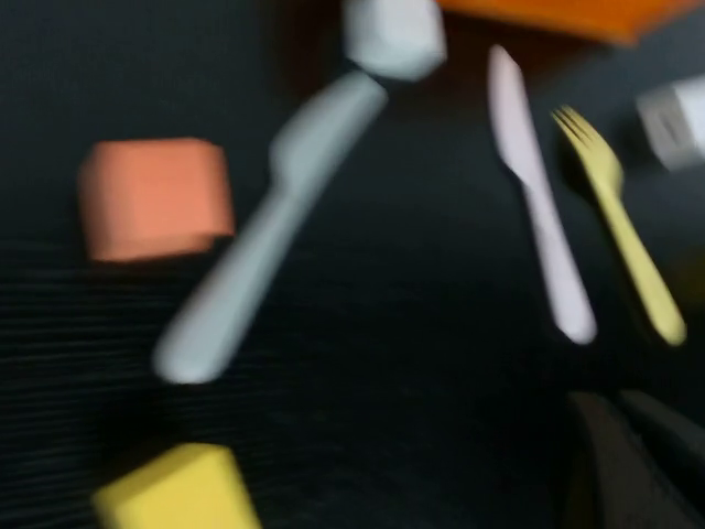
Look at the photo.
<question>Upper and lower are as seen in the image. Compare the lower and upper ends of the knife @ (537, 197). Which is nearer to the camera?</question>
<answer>Lower.</answer>
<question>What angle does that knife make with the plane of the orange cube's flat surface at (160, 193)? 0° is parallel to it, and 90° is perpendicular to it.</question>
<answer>2 degrees.</answer>
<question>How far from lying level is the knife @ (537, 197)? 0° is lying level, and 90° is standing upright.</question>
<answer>1 degree.</answer>
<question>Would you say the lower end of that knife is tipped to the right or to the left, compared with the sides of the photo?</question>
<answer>Right.</answer>
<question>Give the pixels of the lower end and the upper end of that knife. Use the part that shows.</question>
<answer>(584, 343) and (490, 48)</answer>
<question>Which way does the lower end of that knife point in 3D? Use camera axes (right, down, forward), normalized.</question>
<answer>(0.26, 0.95, -0.14)</answer>
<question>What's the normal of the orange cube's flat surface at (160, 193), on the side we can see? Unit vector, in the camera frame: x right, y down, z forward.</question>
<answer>(0.49, -0.23, -0.84)</answer>
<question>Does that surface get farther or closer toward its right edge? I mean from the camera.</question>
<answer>Farther.</answer>
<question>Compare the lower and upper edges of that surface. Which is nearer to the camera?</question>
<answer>Lower.</answer>
